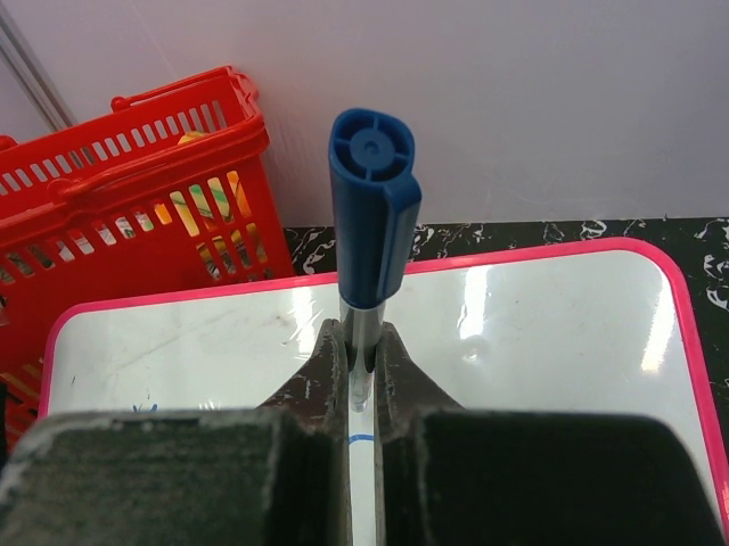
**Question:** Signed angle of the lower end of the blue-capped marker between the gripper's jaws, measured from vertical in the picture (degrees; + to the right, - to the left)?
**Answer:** -5

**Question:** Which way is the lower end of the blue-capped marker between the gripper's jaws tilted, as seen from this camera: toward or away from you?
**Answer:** away

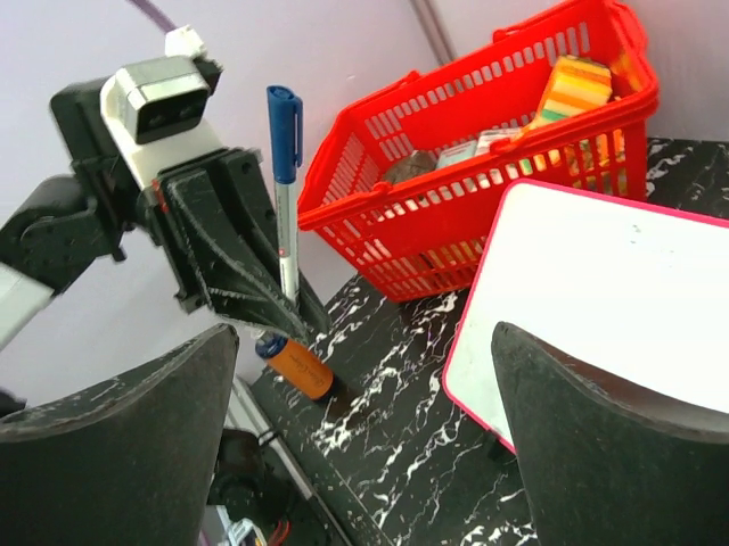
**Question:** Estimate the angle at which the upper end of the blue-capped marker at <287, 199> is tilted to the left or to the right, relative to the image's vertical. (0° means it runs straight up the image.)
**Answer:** left by 2 degrees

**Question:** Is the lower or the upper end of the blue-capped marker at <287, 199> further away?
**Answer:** lower

